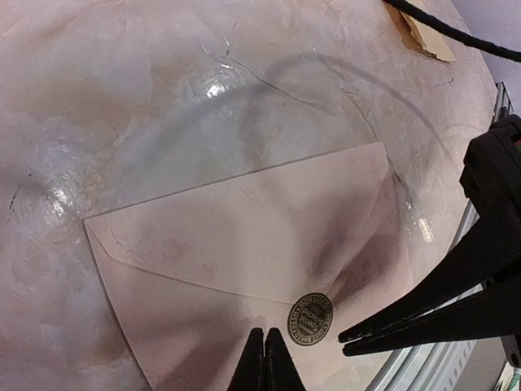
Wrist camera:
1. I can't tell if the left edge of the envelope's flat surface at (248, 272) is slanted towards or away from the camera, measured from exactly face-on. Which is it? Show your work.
Normal (right, down, forward): x=0.46, y=-0.12, z=-0.88
Result: towards the camera
